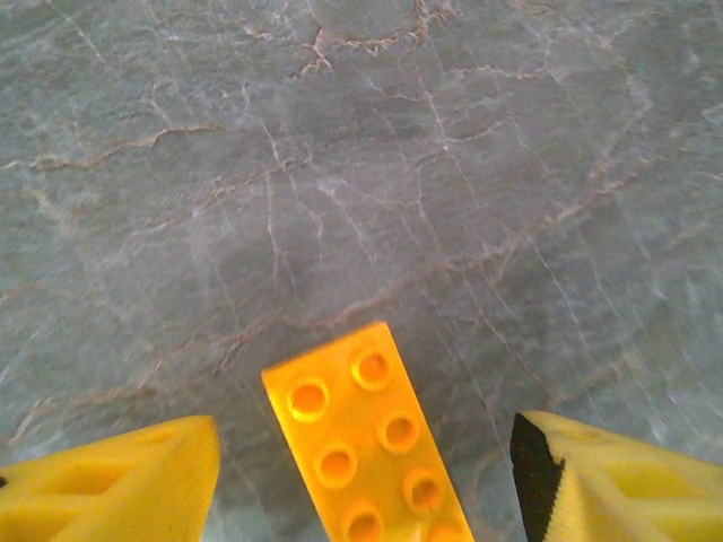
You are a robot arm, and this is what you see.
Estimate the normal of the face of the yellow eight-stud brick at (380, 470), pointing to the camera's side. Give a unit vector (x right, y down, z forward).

x=0.26, y=-0.07, z=-0.96

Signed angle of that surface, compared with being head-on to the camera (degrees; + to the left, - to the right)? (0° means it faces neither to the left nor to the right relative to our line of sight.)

-18

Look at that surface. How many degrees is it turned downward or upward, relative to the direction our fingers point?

upward by 29°

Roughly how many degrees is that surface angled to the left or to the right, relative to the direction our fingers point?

to the right by 18°

